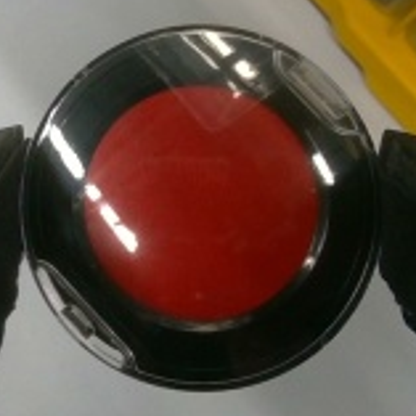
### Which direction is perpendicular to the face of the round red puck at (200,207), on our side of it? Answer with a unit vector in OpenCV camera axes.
x=0.07, y=0.07, z=-1.00

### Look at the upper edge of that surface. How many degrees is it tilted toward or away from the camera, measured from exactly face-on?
toward the camera by 4 deg

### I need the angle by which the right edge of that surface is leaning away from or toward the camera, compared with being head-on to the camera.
away from the camera by 3 deg

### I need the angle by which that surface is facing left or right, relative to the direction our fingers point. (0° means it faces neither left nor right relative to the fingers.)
left by 3 deg

